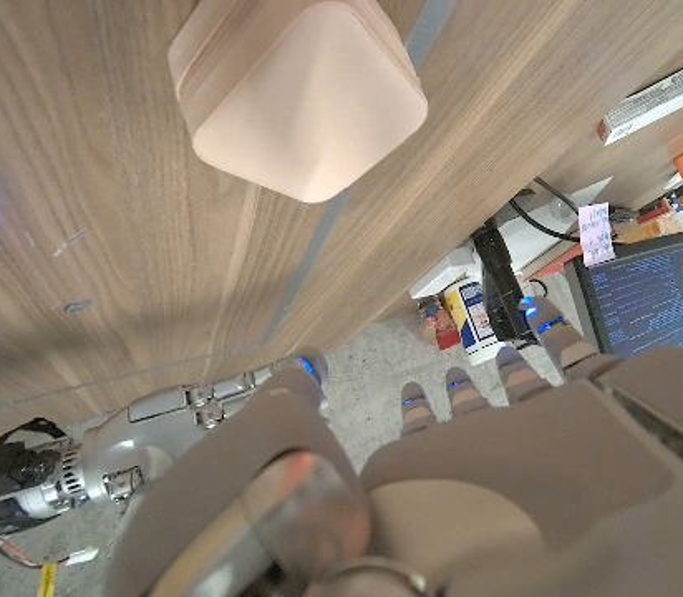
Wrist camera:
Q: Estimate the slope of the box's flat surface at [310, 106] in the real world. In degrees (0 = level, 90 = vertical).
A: 1 deg
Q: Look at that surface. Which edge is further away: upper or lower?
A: the lower edge
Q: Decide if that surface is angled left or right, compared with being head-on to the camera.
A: right
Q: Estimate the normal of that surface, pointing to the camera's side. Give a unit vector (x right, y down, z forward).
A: [0.30, 0.90, -0.31]
